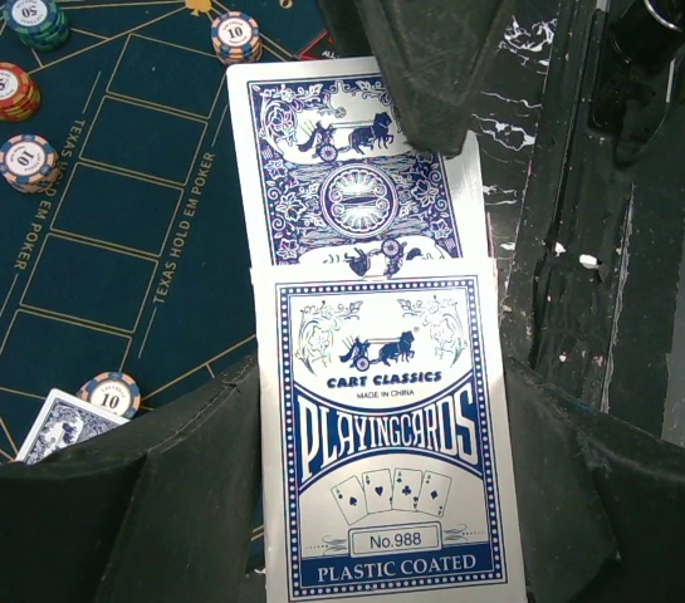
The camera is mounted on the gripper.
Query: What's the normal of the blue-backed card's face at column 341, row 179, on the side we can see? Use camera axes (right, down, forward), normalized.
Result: (0.01, -0.20, -0.98)
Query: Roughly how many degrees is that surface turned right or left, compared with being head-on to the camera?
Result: 1° right.
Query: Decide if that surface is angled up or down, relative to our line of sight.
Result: Up.
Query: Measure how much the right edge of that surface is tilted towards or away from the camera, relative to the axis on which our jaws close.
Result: 6° away.
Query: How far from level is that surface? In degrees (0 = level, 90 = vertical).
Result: 1°.
